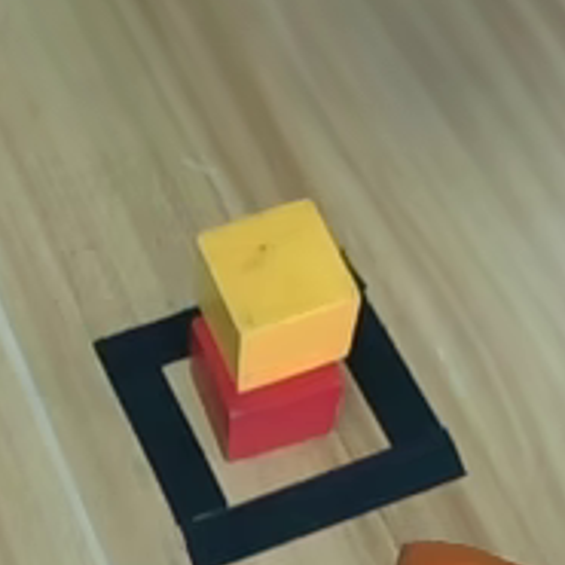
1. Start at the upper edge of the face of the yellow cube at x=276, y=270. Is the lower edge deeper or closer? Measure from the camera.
closer
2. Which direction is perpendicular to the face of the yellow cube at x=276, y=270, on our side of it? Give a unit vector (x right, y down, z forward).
(0.07, -0.55, -0.83)
